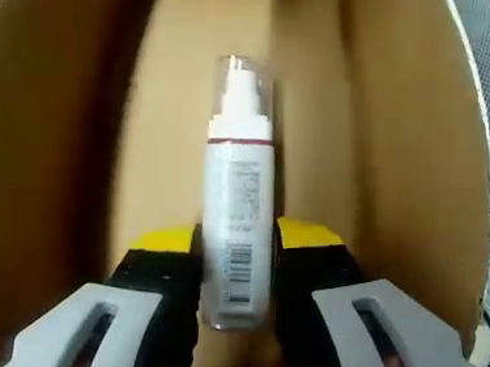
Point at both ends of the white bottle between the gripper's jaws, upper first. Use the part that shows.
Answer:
x=244, y=57 and x=232, y=329
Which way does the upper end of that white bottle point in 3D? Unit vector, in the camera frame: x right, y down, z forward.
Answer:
(0.03, -0.98, 0.18)
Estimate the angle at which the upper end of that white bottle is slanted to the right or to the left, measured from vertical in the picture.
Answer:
to the right by 2 deg
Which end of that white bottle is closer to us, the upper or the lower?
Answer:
the lower end
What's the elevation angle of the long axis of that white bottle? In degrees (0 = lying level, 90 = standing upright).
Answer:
6 deg
